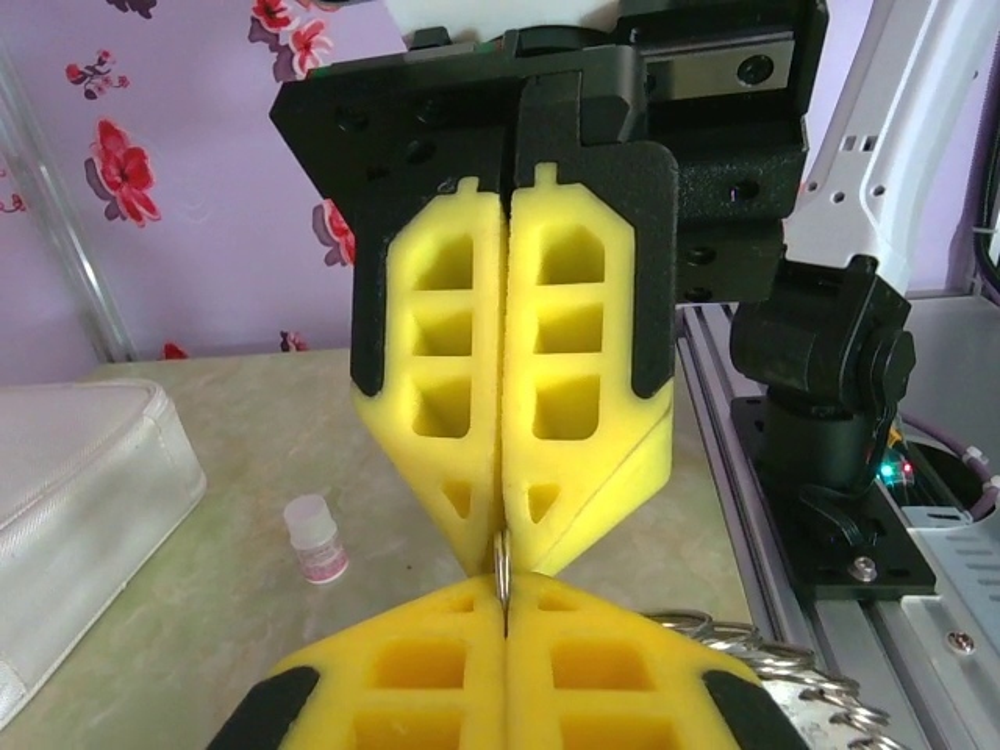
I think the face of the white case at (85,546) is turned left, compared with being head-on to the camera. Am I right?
nope
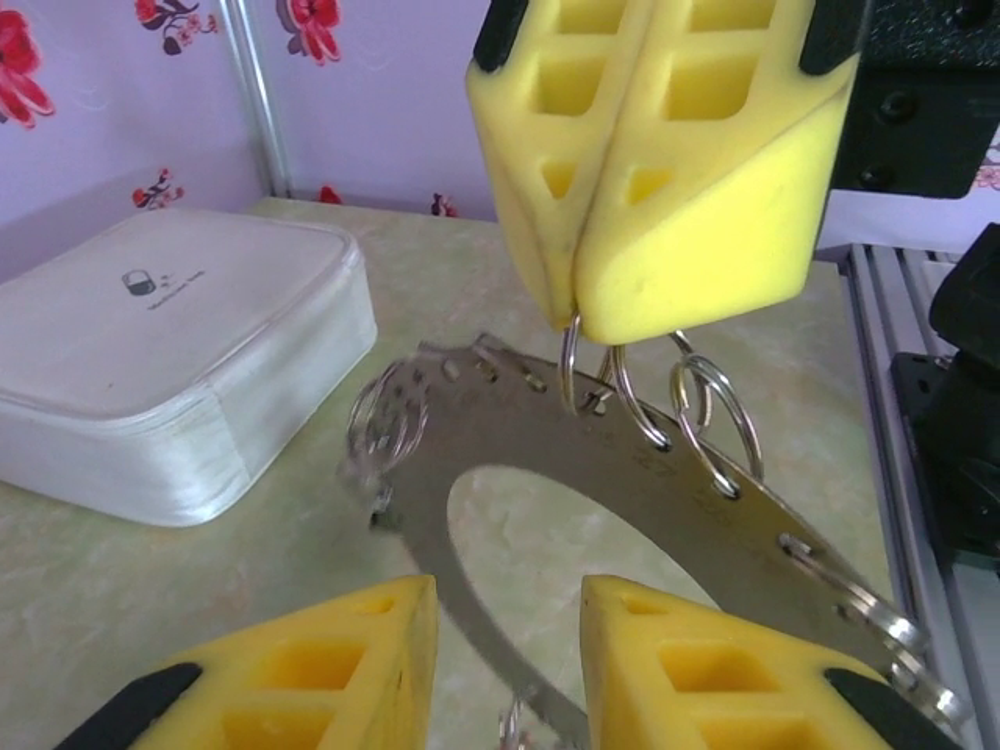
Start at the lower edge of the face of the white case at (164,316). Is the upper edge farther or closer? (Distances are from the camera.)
farther
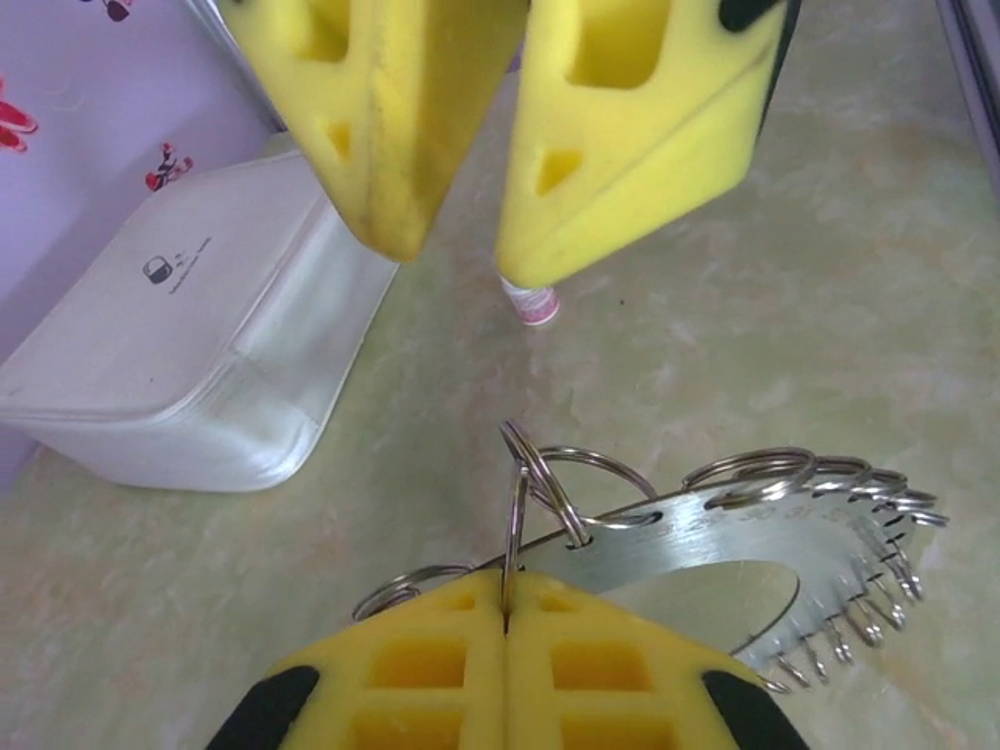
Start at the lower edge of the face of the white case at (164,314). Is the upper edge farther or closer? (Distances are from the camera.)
farther
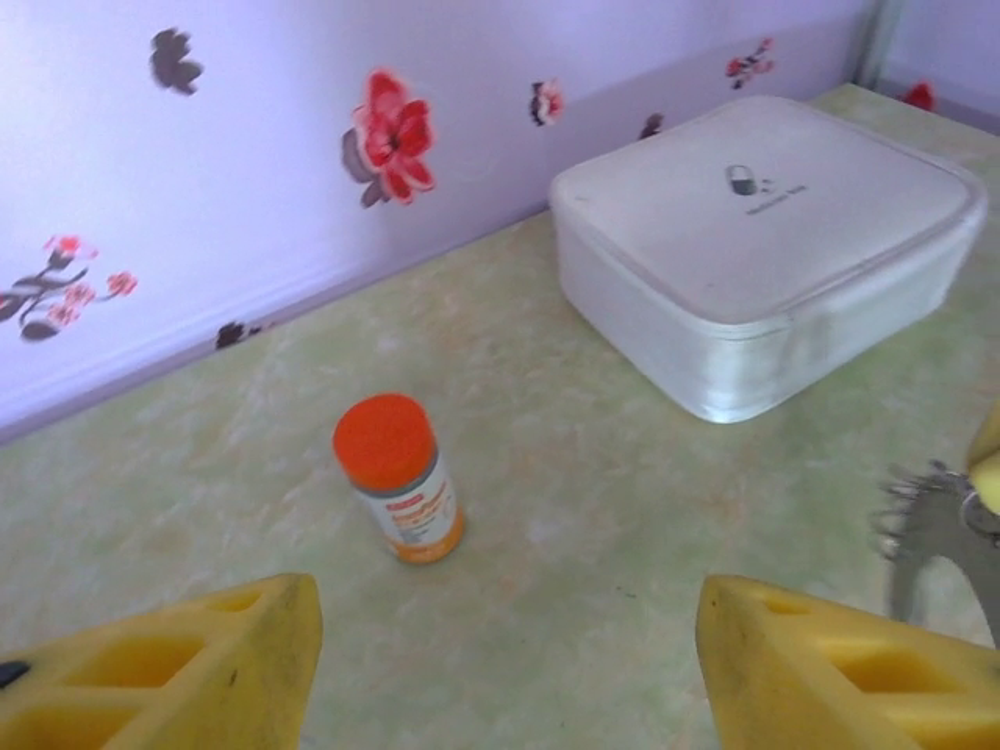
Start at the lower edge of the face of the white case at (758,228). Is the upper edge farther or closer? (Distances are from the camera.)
farther
